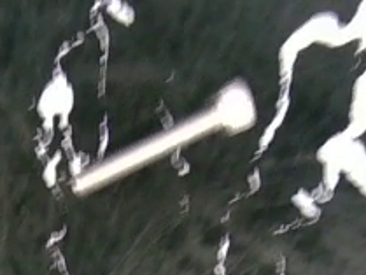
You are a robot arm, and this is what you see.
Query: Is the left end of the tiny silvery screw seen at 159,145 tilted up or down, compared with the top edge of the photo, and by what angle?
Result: Down by 26 deg
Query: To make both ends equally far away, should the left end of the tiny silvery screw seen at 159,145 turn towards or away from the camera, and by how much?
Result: Turn it away from the camera by 4 deg
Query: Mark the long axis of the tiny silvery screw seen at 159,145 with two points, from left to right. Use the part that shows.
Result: 70,188 and 253,100
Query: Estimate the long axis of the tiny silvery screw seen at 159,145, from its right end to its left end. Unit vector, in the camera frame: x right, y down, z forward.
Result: x=-0.91, y=0.40, z=-0.10
